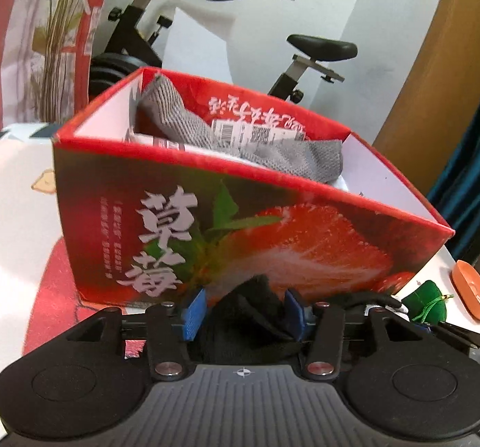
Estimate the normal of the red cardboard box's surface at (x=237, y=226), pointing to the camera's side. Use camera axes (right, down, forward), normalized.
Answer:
x=0.14, y=0.66, z=-0.74
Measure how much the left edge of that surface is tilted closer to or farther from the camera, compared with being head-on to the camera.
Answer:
10° closer
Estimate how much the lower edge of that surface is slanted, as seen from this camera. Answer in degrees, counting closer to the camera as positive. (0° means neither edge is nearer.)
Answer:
-42
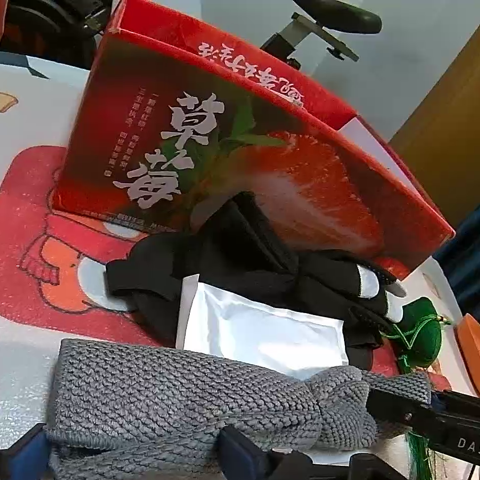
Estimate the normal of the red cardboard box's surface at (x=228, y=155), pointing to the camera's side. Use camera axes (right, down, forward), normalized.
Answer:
x=0.15, y=0.67, z=-0.72
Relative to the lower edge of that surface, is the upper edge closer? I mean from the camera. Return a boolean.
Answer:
true
